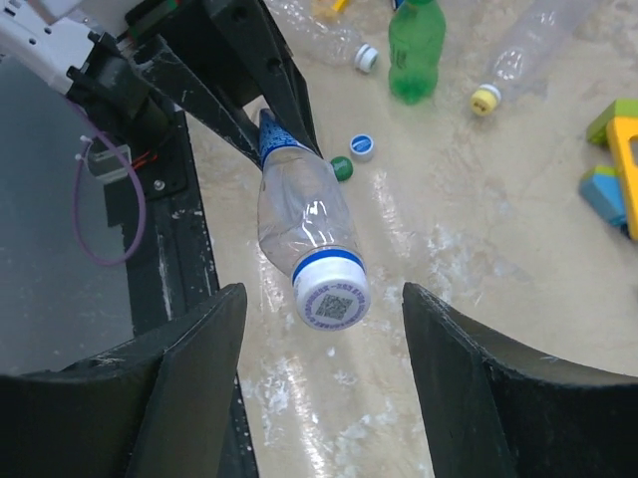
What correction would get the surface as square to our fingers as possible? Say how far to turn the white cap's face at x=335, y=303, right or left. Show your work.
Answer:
Normal (right, down, forward): [0.14, 0.56, -0.82]
Fingers: [0.01, -0.76, 0.65]
Result: turn it left by 9°
